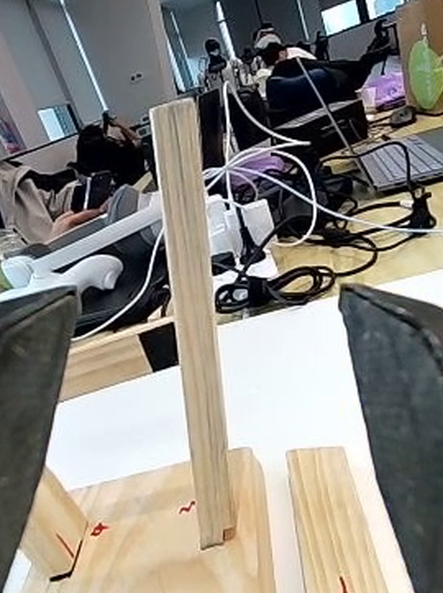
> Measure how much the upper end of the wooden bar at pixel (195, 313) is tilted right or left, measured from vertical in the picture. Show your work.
Ends: upper (172, 100); lower (219, 545)
Result: 6 degrees left.
